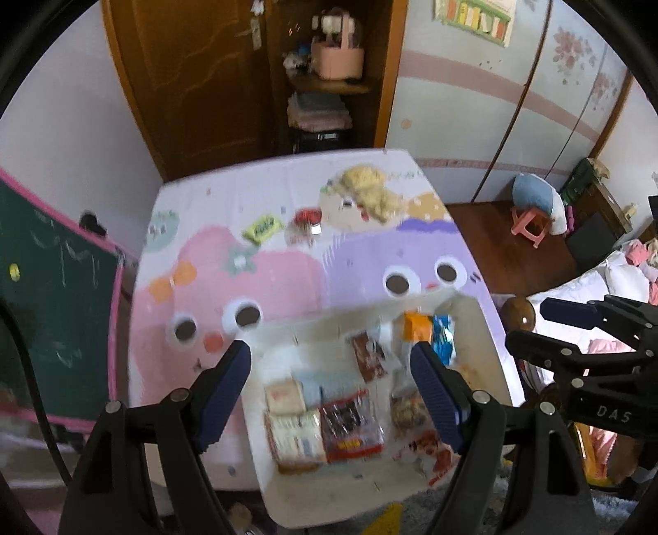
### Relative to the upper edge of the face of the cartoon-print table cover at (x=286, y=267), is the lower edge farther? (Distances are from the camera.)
nope

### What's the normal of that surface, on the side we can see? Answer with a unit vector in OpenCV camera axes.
[0.02, -0.51, -0.86]

